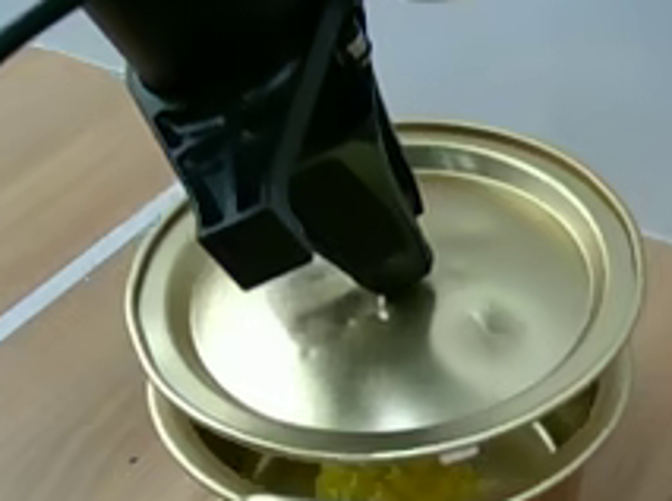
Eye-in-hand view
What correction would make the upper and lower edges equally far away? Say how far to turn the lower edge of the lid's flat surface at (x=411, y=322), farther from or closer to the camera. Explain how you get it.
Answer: Normal (right, down, forward): x=-0.12, y=-0.75, z=-0.65
Result: turn it farther from the camera by 46°
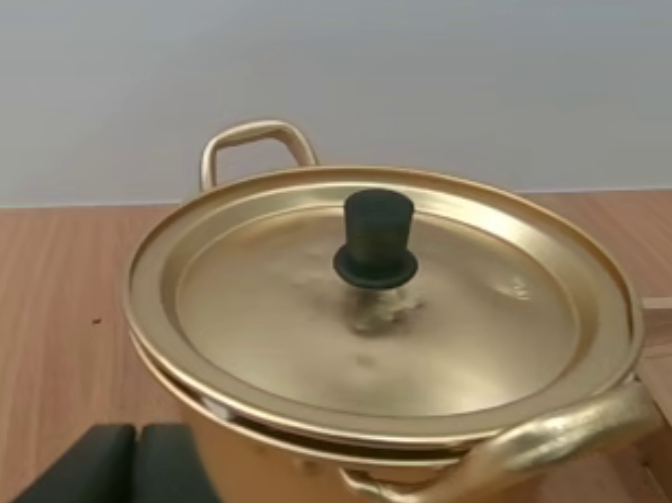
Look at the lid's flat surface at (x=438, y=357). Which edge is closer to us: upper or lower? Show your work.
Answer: Normal (right, down, forward): x=0.06, y=-0.87, z=-0.49
Result: lower
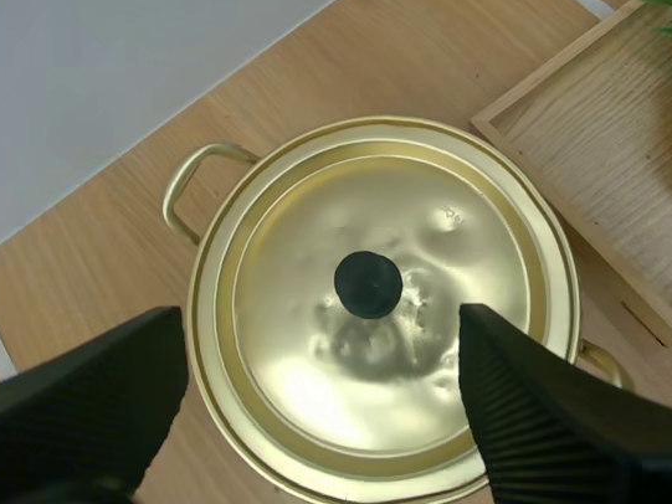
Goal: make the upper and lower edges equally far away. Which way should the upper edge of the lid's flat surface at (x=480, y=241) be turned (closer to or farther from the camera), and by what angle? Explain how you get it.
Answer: Normal (right, down, forward): x=-0.22, y=-0.22, z=-0.95
Result: turn it closer to the camera by 14°
